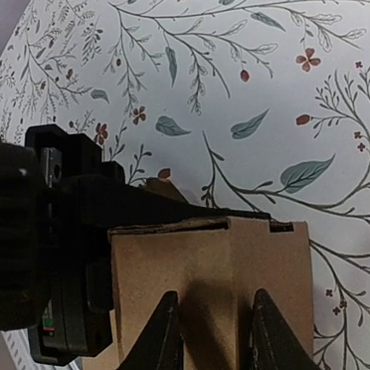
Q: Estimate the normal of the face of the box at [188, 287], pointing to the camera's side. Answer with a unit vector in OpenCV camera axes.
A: x=-0.59, y=-0.07, z=-0.80
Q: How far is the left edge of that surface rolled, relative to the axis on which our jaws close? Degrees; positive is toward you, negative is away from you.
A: -32
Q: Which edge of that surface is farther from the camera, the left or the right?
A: left
